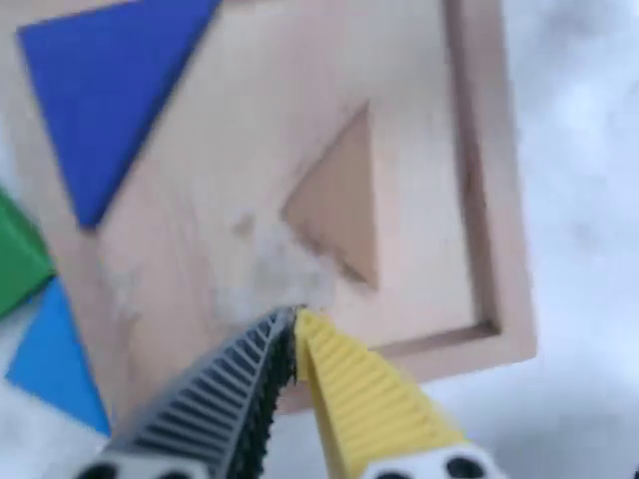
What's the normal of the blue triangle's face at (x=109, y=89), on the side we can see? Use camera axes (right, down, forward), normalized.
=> x=0.01, y=0.31, z=-0.95
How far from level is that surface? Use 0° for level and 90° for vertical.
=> 3°
